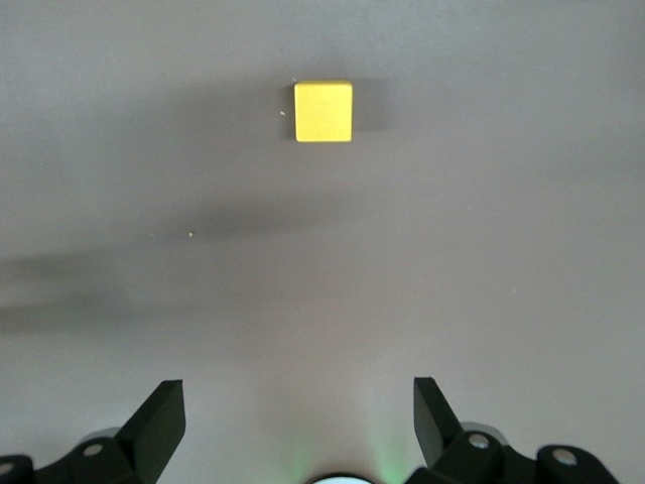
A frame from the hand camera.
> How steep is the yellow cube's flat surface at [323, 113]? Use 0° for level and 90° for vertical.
2 degrees.
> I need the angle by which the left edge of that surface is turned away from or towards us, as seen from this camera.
3 degrees away.
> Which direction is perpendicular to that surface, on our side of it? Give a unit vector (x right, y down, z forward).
(-0.05, 0.41, -0.91)
